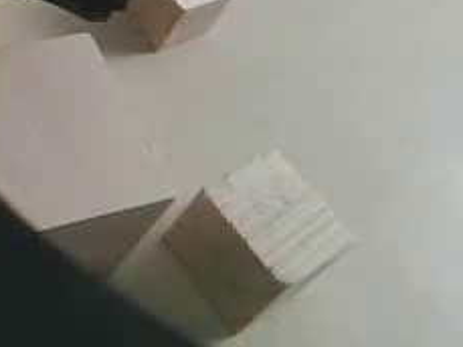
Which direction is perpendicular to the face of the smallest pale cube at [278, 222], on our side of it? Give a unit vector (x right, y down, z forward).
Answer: [0.43, -0.51, -0.75]
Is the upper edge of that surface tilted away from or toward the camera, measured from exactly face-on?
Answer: Away.
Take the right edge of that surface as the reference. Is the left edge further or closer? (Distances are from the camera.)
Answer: Closer.
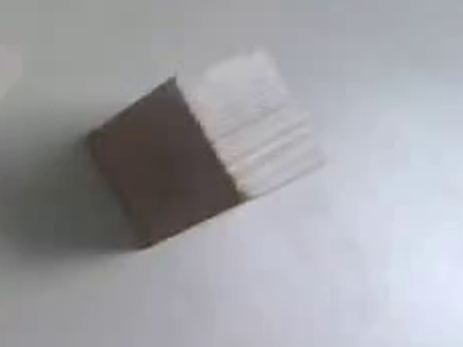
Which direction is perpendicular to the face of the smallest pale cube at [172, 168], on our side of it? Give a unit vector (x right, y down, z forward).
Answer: [-0.55, 0.25, -0.80]
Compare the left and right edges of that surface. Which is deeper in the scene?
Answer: The left edge.
